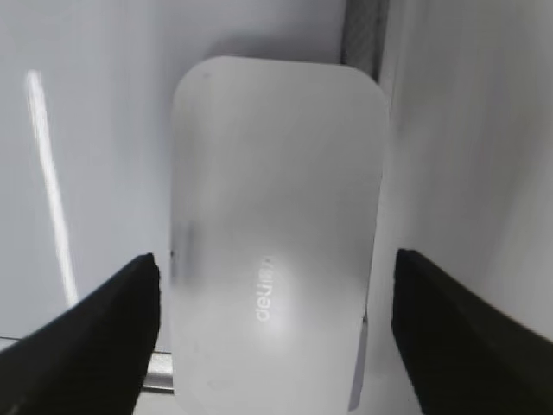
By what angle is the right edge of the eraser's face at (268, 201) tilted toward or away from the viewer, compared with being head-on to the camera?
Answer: 6° toward the viewer
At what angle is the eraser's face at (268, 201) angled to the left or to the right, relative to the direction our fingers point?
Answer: 7° to the left
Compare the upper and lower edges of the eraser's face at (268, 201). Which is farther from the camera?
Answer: The lower edge
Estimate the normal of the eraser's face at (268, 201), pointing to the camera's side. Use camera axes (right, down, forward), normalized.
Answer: [-0.09, 0.26, -0.96]
